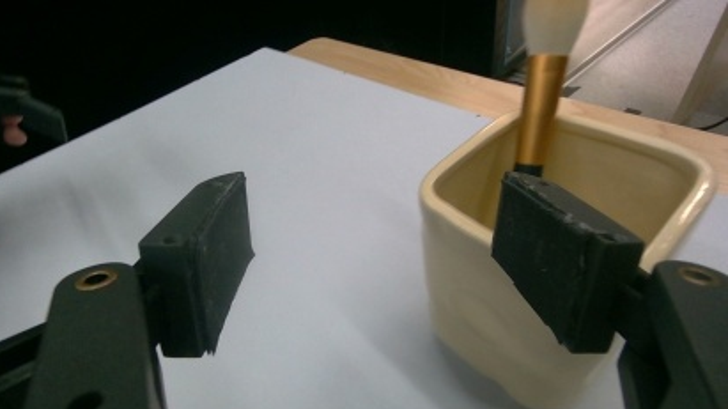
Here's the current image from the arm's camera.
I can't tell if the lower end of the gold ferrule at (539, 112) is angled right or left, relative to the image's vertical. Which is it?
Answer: Left.
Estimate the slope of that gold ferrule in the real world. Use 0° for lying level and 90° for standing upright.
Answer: 57°.
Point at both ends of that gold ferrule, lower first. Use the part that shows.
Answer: (528, 165) and (550, 55)
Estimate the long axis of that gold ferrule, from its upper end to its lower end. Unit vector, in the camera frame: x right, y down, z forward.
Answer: x=-0.09, y=0.97, z=0.23
